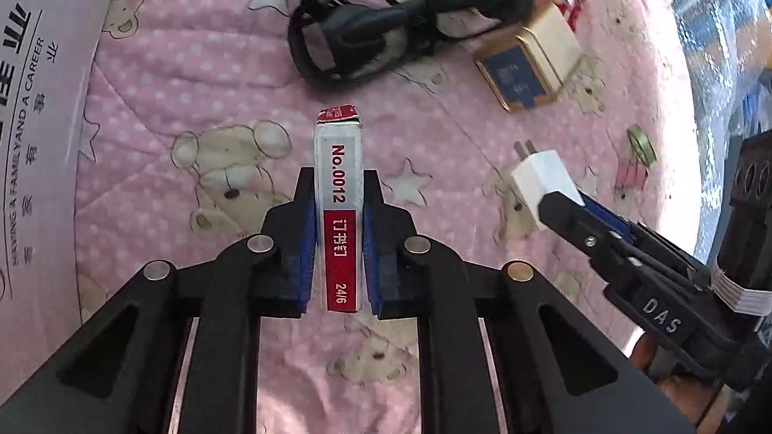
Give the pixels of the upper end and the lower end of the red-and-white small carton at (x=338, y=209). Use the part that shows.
(x=335, y=105) and (x=342, y=312)
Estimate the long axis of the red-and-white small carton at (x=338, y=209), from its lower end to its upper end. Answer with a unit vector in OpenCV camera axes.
[-0.01, -0.94, -0.35]
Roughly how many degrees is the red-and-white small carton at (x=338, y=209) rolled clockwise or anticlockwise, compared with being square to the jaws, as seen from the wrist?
2 deg anticlockwise
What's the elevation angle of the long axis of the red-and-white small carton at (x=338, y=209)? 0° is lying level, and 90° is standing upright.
9 deg
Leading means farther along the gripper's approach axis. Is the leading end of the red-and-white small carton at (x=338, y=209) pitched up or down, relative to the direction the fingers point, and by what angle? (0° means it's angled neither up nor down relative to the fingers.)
73 deg up
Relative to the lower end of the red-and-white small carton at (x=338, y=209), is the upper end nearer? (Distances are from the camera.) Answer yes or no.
Yes
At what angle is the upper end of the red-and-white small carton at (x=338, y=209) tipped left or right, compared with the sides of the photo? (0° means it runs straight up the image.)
2 deg left
